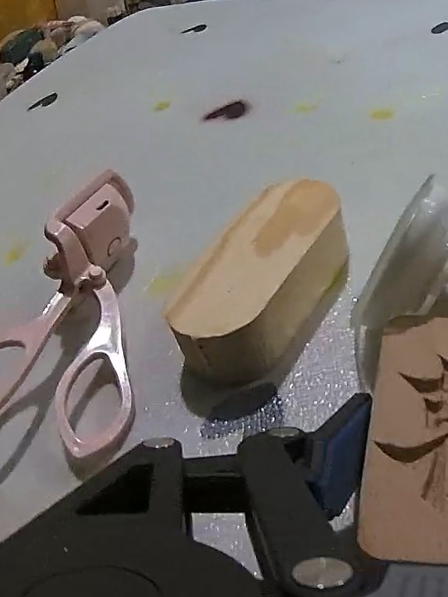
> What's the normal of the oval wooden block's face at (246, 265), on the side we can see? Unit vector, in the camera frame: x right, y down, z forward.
(-0.27, -0.70, -0.66)
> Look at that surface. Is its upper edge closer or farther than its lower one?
Farther
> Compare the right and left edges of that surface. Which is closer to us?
Right
